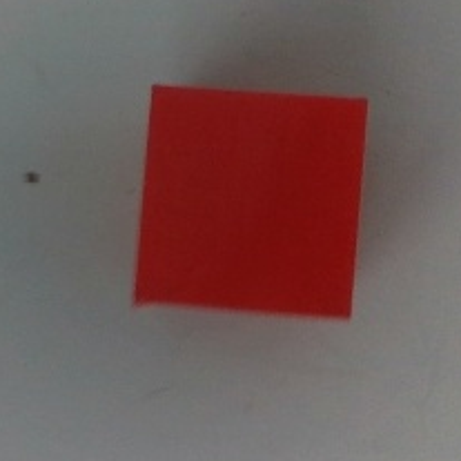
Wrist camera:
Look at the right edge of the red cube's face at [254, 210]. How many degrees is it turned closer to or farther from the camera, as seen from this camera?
1 degree farther
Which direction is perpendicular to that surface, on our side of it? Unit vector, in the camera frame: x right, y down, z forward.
x=-0.01, y=0.01, z=-1.00
